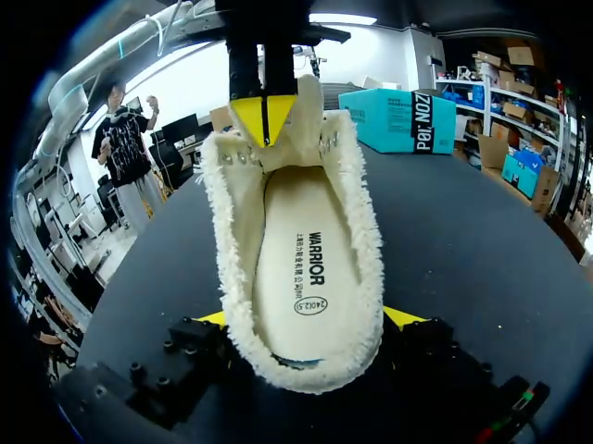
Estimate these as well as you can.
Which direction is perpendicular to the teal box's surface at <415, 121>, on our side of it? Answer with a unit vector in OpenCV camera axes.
x=0.04, y=0.58, z=-0.82
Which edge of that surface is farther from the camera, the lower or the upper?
Lower
